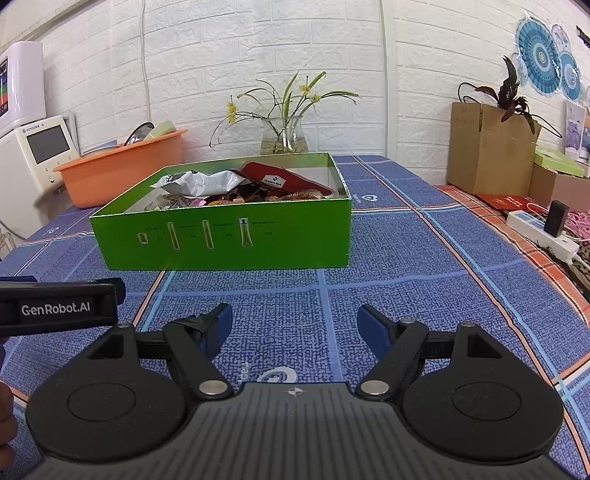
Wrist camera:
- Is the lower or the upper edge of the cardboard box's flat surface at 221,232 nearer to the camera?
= the upper edge
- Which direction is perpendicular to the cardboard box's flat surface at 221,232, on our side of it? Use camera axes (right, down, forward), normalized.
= x=-0.03, y=0.51, z=-0.86
